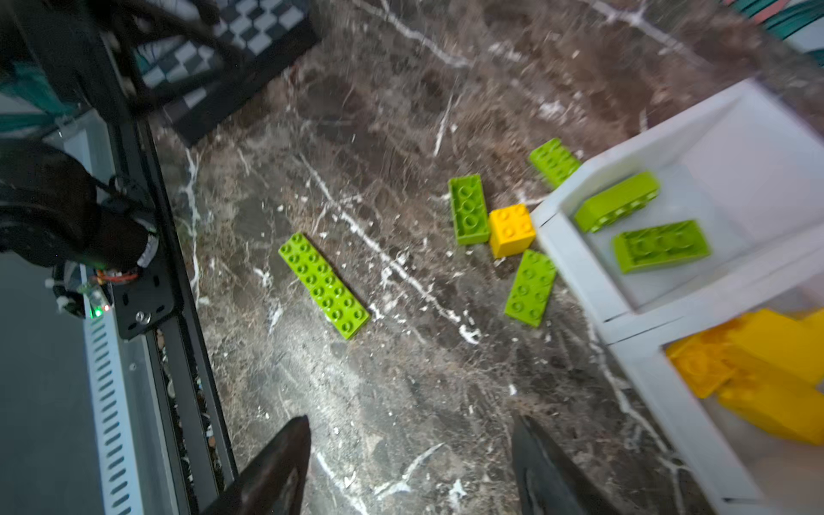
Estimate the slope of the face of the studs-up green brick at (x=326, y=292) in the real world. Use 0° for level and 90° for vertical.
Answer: 2°
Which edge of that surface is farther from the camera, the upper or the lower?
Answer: the upper edge
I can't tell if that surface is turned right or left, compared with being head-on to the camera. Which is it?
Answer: left
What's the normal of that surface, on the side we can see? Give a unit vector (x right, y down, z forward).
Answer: (-0.11, -0.37, -0.92)
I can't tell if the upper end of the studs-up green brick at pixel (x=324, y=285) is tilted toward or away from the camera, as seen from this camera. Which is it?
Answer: away from the camera
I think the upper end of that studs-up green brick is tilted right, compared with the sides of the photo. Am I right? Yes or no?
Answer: no
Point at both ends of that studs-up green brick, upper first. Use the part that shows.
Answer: (x=288, y=239) and (x=358, y=330)
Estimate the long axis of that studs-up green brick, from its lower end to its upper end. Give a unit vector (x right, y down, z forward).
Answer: (-0.67, -0.66, 0.34)
